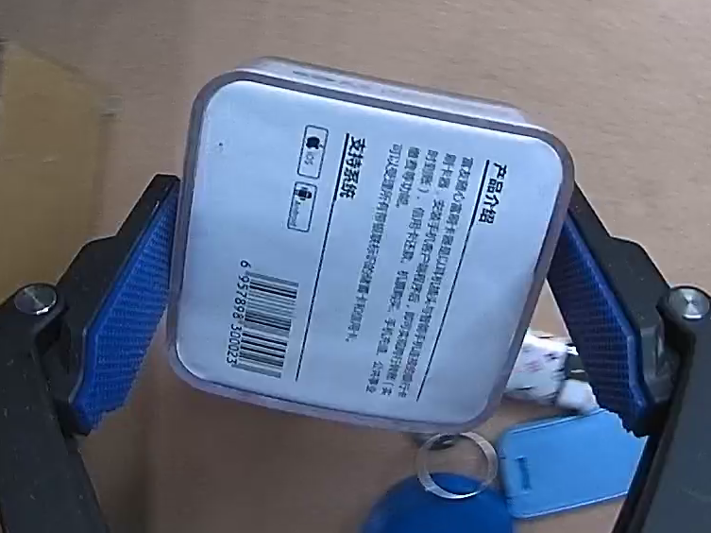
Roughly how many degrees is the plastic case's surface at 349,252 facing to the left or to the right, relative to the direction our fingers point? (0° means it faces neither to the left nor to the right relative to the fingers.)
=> 4 degrees left.
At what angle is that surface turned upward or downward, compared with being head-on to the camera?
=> 23 degrees down.
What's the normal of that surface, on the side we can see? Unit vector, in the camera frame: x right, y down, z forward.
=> (-0.07, 0.41, -0.91)
